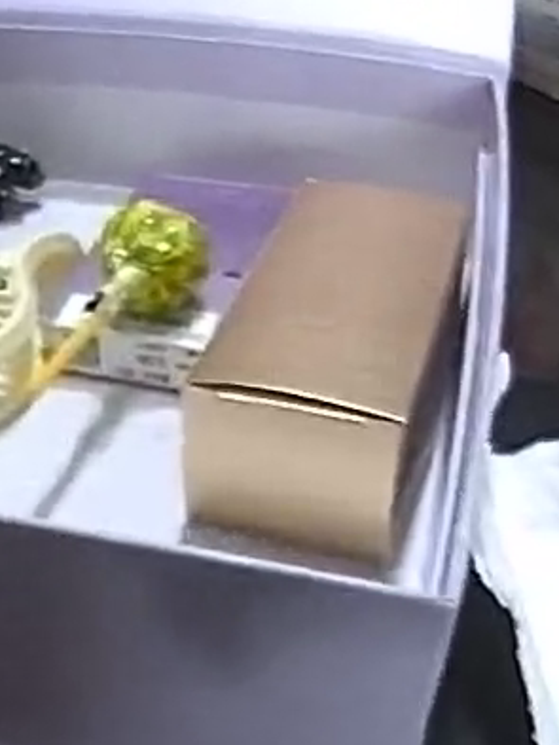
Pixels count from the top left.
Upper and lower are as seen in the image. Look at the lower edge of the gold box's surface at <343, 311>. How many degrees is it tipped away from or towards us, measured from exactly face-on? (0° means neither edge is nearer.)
towards by 59°

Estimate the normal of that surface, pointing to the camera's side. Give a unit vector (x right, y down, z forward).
[0.04, -0.82, -0.56]

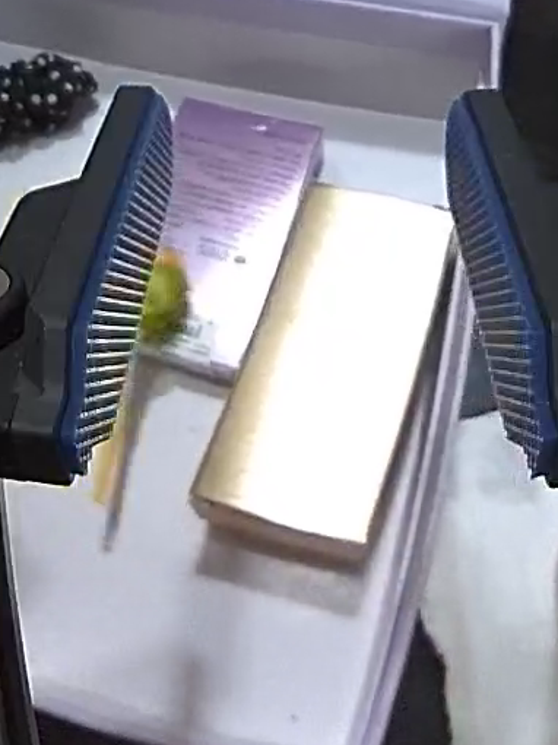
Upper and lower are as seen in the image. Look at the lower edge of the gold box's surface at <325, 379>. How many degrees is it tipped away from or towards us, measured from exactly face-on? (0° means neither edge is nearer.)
towards by 19°

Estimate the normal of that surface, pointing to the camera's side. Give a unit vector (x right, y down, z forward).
[-0.07, -0.33, -0.94]

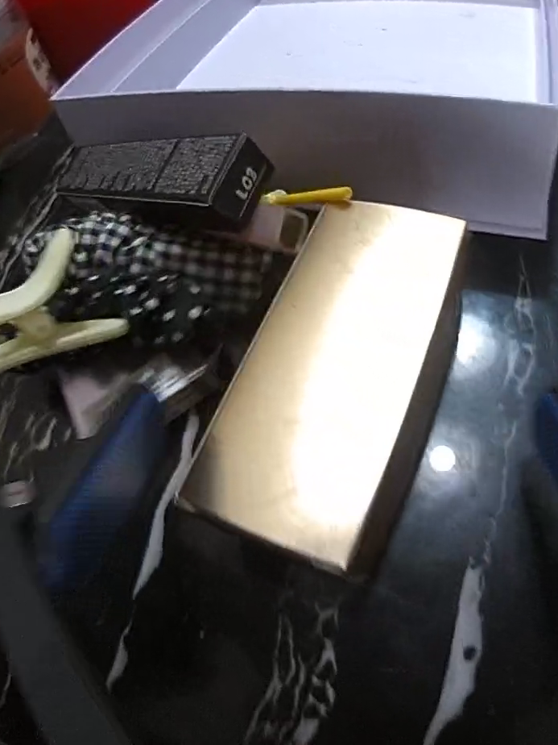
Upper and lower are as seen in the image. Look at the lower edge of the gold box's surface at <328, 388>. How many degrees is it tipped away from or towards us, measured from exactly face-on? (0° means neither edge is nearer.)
towards by 21°

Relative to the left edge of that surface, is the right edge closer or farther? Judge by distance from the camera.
closer

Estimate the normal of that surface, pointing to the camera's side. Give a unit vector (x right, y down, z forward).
[-0.25, -0.39, -0.89]

